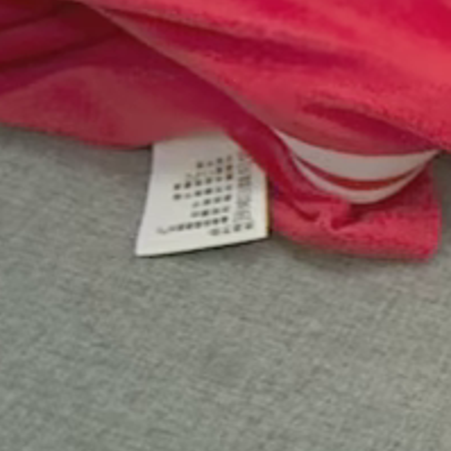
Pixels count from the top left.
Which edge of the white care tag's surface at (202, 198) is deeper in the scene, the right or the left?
The left edge.
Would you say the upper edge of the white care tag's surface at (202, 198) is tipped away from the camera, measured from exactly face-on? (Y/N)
Y
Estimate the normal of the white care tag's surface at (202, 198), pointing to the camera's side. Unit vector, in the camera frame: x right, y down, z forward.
[-0.44, -0.52, -0.73]
